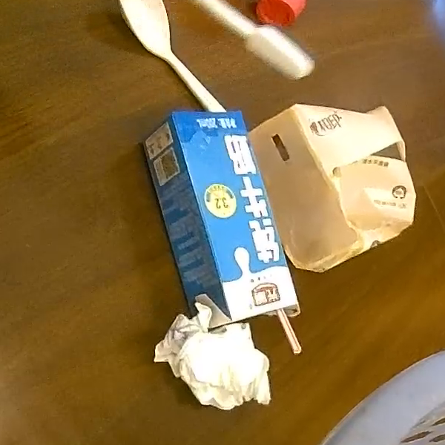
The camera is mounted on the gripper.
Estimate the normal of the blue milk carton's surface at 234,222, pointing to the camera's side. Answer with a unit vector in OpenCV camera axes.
[0.53, -0.27, -0.81]
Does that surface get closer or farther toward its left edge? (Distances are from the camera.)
closer
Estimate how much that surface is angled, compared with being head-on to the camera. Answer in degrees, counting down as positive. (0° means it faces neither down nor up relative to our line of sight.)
-18
